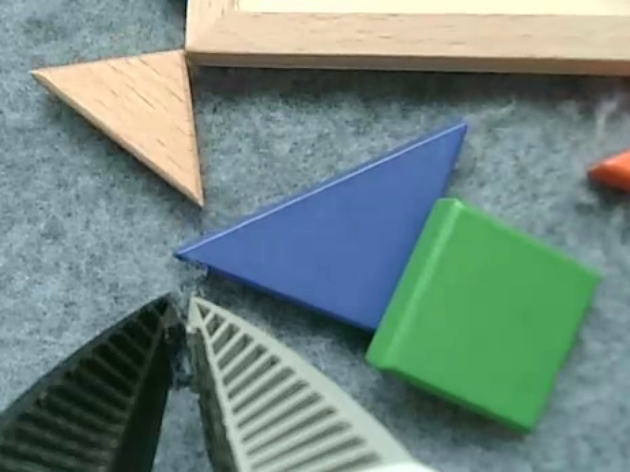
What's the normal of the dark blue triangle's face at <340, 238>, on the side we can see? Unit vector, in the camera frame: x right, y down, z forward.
(0.10, -0.05, -0.99)

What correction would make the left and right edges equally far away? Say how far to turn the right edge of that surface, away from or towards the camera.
turn it 8 deg towards the camera

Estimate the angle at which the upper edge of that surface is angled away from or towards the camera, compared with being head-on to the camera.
3 deg away

